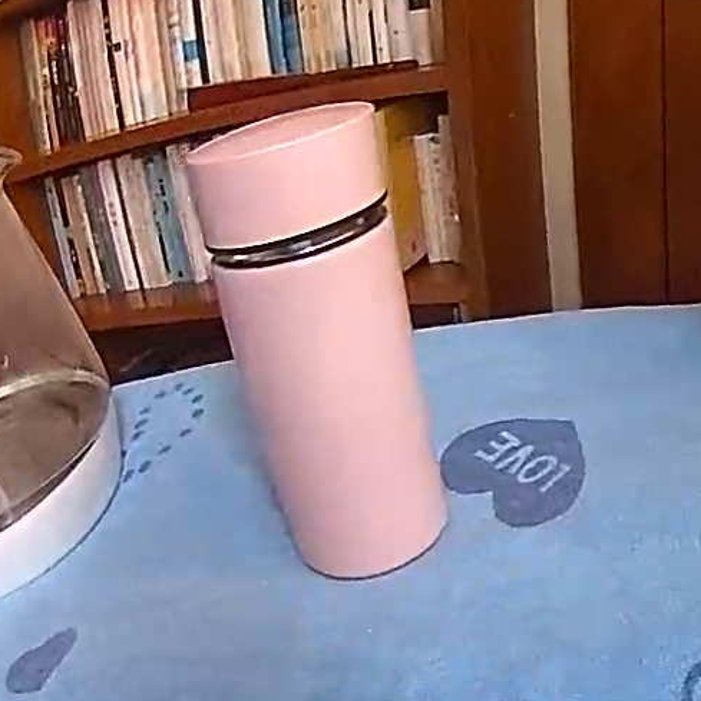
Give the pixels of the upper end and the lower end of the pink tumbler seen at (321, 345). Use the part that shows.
(286, 113) and (374, 575)
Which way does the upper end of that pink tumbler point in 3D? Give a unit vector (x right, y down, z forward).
x=-0.18, y=-0.90, z=-0.40
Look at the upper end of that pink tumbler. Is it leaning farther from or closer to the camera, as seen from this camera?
closer to the camera
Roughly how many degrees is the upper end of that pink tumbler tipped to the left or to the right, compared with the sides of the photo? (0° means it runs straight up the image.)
11 deg to the left
